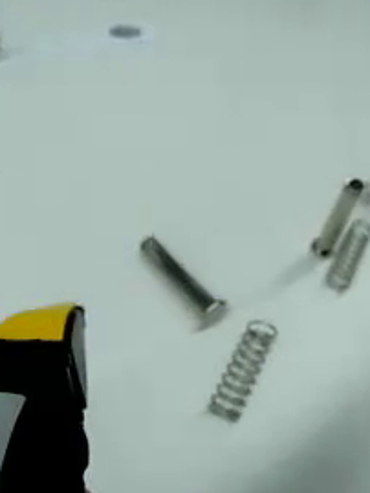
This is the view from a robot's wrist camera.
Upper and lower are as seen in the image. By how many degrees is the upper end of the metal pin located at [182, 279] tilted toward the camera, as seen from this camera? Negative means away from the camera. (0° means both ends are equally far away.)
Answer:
-25
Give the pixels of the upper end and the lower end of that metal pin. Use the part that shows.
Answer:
[144, 240] and [221, 317]
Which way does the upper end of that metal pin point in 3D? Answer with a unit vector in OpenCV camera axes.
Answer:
(-0.64, -0.62, 0.46)
